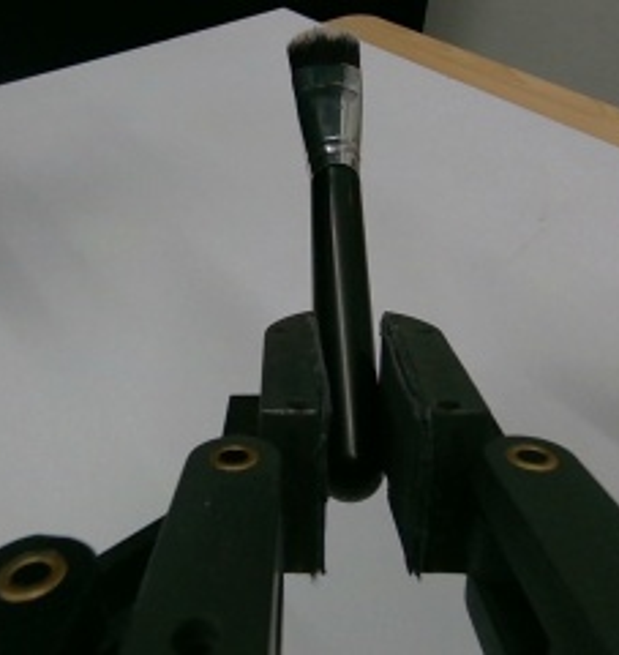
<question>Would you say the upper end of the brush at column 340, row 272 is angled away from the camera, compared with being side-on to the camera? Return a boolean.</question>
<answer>true</answer>
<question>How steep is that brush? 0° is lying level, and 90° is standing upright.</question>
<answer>14°</answer>
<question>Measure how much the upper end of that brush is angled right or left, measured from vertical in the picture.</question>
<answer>left by 4°</answer>
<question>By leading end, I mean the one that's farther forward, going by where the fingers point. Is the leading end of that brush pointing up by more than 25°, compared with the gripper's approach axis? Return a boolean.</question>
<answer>true</answer>
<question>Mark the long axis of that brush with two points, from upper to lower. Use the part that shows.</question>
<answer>column 321, row 30 and column 358, row 500</answer>
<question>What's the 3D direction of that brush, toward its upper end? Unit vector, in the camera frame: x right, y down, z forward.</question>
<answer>x=-0.04, y=-0.85, z=0.52</answer>
